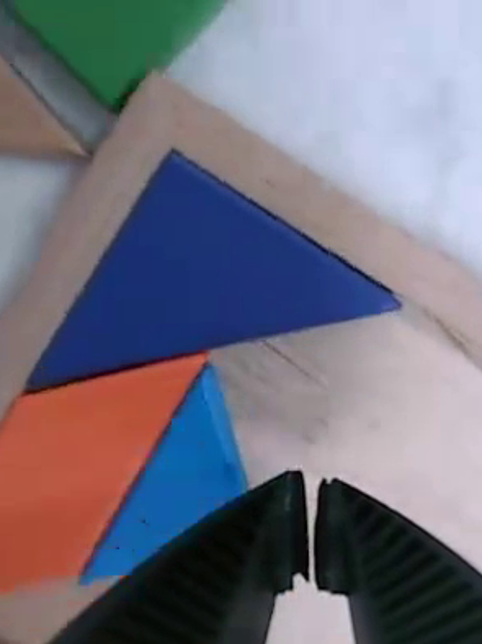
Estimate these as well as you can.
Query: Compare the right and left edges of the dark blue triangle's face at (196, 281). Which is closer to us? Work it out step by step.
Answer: Normal (right, down, forward): [-0.10, 0.18, -0.98]
Result: the right edge
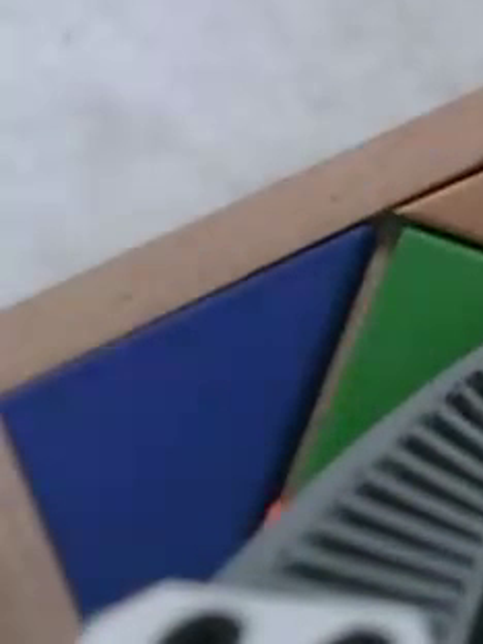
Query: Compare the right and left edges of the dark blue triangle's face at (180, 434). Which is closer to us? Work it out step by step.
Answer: Normal (right, down, forward): [-0.28, -0.08, -0.96]
Result: the right edge
